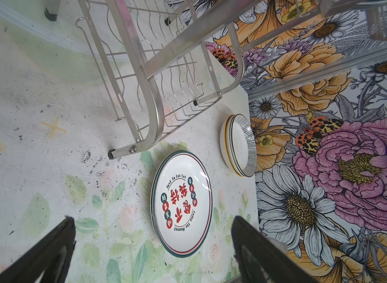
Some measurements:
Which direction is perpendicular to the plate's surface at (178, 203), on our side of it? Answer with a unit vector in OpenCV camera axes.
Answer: [0.80, -0.15, -0.58]
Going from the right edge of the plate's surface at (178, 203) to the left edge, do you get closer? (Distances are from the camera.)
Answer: Yes
